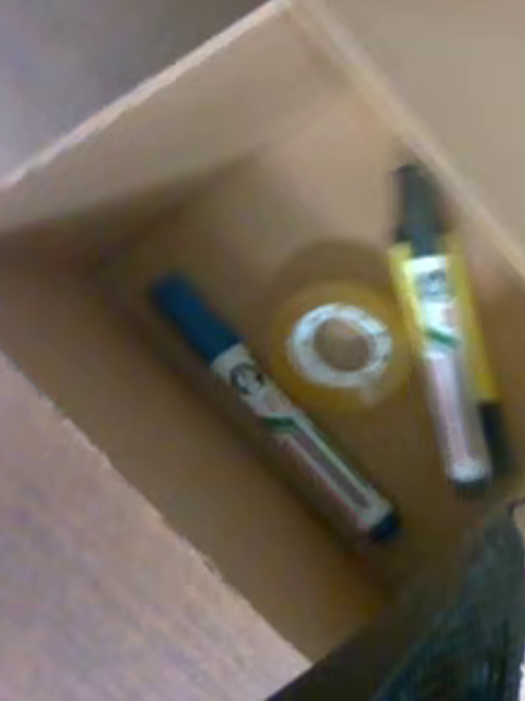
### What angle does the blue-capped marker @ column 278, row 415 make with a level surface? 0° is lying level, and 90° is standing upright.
0°

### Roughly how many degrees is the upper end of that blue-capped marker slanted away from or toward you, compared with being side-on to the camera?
3° away

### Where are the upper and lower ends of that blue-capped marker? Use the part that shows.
column 158, row 281 and column 390, row 539

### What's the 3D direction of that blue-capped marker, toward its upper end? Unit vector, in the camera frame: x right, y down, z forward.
[-0.62, -0.78, 0.11]

